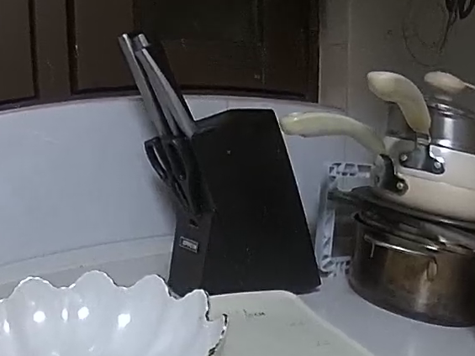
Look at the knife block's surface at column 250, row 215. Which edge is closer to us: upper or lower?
Upper.
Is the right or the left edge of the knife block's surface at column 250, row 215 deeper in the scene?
Right.
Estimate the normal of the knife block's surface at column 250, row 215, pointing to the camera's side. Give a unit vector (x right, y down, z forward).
x=0.48, y=0.12, z=-0.87
